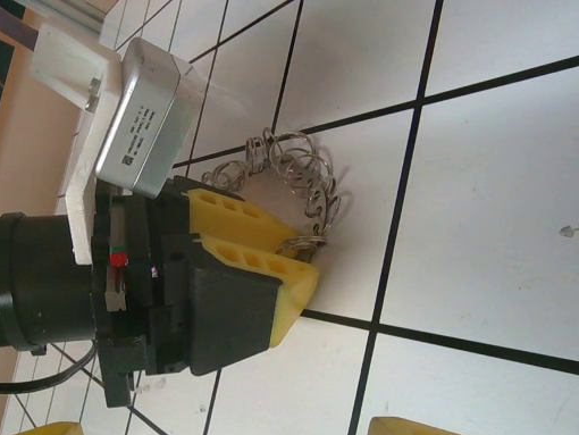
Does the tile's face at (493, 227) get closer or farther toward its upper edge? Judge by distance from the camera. farther
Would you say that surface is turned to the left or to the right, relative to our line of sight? to the left
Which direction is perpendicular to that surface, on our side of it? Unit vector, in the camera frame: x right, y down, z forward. [-0.71, -0.29, -0.64]
